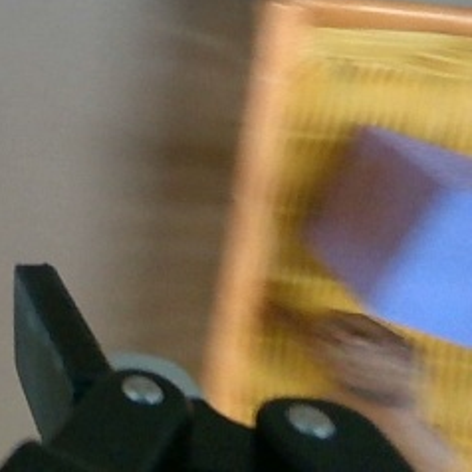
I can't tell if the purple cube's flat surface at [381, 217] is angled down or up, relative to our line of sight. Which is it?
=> up
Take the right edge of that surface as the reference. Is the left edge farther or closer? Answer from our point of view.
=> farther
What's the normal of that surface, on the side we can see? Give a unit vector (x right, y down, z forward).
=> [-0.78, -0.23, -0.59]
